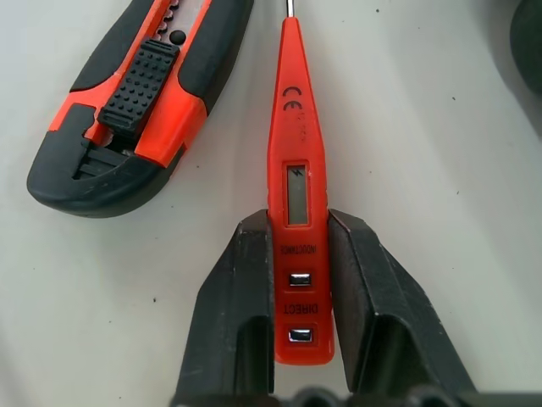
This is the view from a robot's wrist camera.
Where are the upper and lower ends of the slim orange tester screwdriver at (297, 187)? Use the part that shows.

(290, 0) and (304, 365)

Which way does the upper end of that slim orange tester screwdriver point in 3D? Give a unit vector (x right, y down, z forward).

[-0.02, -0.97, 0.24]

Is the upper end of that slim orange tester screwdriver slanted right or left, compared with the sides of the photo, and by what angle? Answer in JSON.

{"direction": "left", "degrees": 2}

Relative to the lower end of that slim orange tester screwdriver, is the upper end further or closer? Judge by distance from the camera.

further

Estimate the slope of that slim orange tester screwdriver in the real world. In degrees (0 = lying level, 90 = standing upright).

4°

